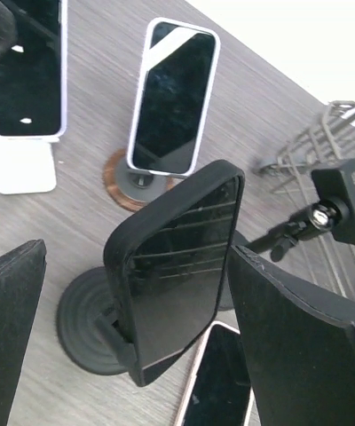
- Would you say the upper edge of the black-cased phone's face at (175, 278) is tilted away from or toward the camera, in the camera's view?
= Toward the camera
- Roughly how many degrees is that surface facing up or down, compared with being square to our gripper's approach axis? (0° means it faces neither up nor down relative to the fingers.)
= 7 deg up
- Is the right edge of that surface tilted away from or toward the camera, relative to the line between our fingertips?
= Away from the camera
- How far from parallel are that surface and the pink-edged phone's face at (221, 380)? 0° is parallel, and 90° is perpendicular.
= 60 deg
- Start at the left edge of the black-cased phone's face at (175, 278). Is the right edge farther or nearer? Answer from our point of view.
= Farther
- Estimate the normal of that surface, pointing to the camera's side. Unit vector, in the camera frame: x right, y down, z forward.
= x=0.71, y=0.51, z=-0.48
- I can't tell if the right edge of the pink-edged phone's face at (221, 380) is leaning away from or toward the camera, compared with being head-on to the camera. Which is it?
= Away from the camera
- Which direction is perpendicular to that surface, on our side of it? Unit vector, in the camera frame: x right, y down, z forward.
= x=0.39, y=-0.36, z=-0.85
